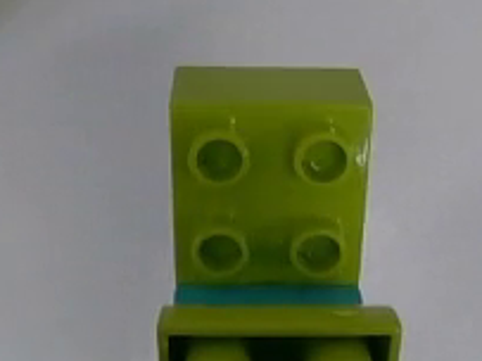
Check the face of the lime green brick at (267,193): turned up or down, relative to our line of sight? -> down
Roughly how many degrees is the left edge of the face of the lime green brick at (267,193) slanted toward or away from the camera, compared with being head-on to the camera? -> toward the camera by 3°
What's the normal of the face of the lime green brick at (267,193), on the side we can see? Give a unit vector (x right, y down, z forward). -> [0.02, 0.32, -0.95]
